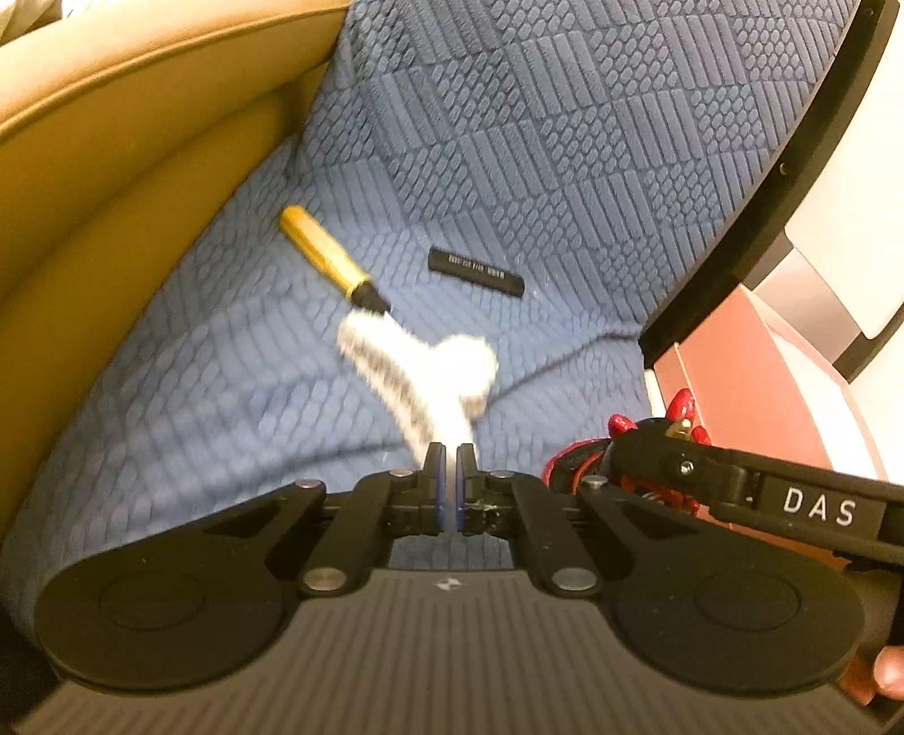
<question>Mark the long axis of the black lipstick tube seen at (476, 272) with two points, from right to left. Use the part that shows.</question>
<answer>(525, 290) and (427, 256)</answer>
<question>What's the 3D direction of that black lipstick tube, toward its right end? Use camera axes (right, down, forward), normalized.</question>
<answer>[0.91, 0.23, 0.34]</answer>
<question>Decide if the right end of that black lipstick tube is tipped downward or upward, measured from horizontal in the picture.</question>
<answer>Down</answer>
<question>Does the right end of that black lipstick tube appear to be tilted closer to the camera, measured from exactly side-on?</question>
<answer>Nope</answer>
